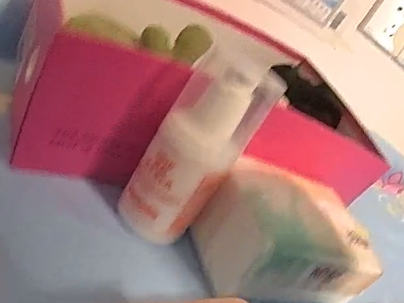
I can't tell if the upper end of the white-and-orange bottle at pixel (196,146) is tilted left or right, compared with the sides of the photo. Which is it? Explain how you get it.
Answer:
Ends: upper (255,61); lower (138,234)
Result: right
